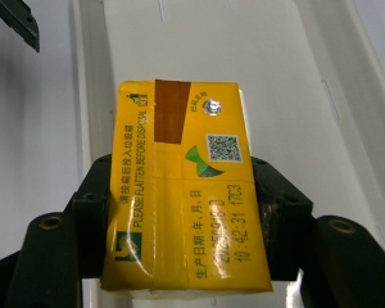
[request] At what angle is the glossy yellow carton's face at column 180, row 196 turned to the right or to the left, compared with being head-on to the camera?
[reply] 5° to the right.
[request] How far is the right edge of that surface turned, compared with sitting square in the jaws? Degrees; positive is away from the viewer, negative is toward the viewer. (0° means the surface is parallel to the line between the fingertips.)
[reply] -1
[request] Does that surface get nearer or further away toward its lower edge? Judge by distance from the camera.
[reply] Nearer.
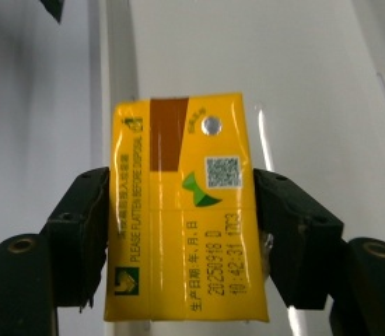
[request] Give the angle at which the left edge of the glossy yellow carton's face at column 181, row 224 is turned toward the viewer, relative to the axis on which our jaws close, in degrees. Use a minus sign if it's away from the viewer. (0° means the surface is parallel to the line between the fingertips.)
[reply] -5
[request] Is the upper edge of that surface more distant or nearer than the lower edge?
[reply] More distant.
